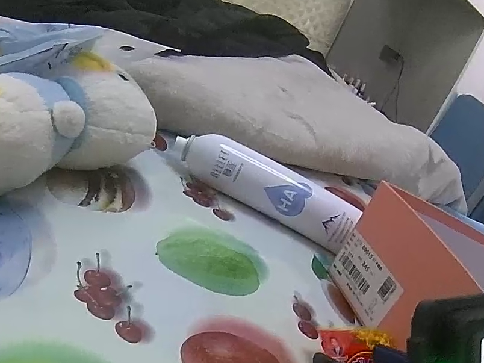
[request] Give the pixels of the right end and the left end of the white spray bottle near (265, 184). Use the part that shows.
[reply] (351, 232) and (174, 142)
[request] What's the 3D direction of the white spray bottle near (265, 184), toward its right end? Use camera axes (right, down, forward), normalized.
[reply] (0.90, 0.43, 0.00)
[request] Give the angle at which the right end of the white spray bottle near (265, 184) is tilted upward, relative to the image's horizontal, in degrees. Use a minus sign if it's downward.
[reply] -27
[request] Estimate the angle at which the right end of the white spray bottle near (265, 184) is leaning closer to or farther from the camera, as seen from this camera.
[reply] 3 degrees farther from the camera
